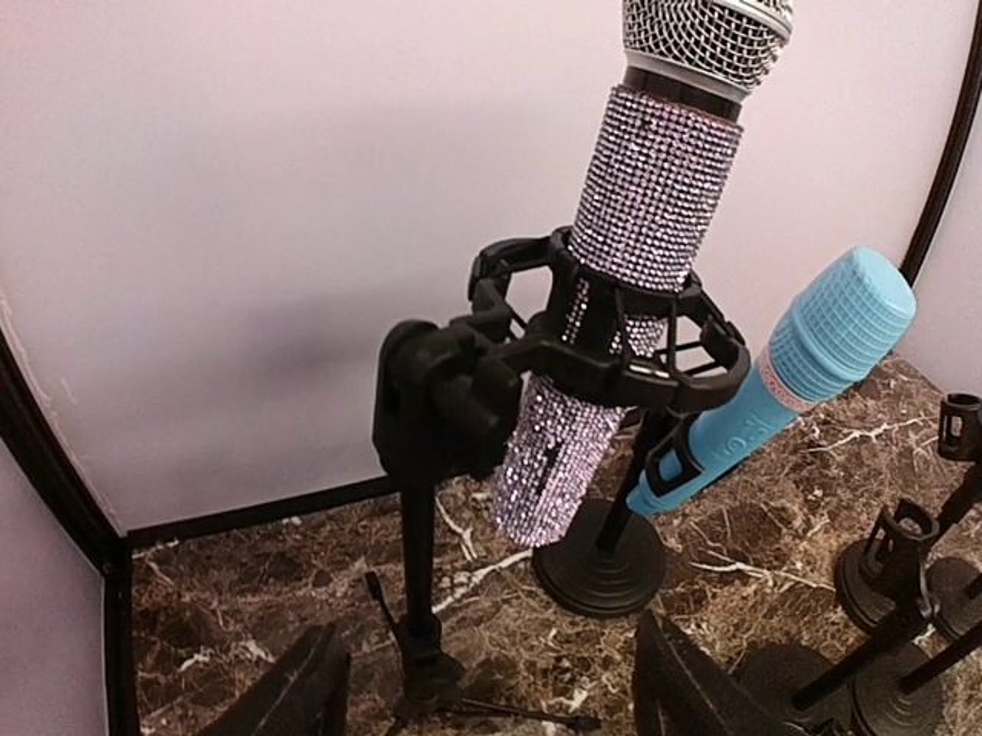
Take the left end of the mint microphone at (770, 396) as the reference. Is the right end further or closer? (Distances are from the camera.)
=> Closer.
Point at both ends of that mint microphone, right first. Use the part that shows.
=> (898, 271) and (632, 509)
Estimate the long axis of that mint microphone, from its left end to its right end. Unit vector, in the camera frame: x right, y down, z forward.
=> x=0.20, y=-0.55, z=-0.81
